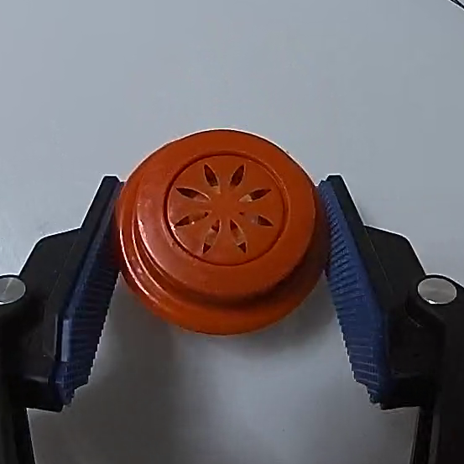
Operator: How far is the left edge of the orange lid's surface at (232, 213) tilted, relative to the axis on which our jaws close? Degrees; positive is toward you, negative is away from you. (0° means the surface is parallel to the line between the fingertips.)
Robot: 4
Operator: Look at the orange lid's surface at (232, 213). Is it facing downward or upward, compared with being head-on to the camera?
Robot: upward
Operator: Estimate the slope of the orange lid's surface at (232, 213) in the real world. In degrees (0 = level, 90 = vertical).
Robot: 1 degree
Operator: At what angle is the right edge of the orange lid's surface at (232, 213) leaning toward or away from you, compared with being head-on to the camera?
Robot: away from me by 5 degrees
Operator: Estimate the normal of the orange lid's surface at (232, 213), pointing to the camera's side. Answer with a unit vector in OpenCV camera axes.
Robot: x=0.09, y=-0.34, z=-0.94
